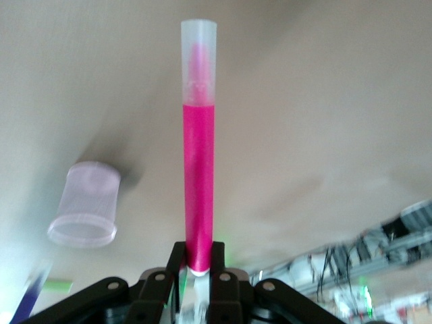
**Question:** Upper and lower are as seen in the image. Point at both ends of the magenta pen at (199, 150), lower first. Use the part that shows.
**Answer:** (198, 275) and (200, 20)

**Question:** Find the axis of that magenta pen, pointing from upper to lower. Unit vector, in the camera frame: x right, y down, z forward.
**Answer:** [-0.03, 0.94, 0.34]

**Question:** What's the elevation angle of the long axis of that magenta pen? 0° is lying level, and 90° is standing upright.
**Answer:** 31 deg

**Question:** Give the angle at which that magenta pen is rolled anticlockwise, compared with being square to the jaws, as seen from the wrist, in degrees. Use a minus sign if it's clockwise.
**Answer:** -2

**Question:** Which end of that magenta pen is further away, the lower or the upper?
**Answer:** The lower end

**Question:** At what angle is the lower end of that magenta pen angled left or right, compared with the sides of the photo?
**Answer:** 0 deg

